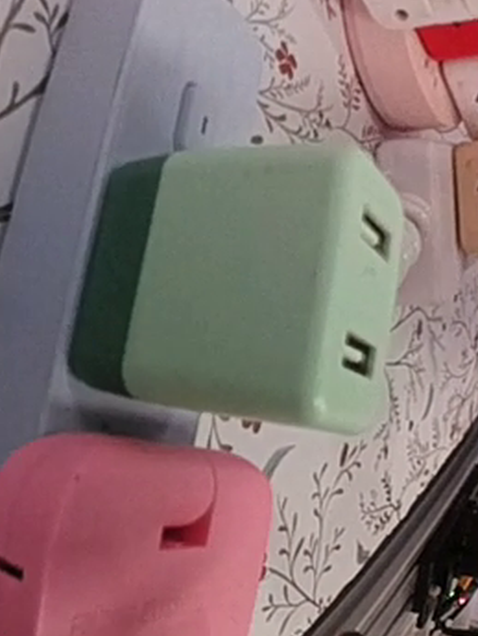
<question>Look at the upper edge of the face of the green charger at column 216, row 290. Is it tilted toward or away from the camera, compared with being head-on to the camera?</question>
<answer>away</answer>
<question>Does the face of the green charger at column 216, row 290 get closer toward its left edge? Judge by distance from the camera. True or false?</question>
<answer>false</answer>
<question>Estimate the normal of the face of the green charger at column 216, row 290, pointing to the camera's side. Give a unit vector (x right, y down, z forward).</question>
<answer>(-0.46, -0.21, -0.86)</answer>
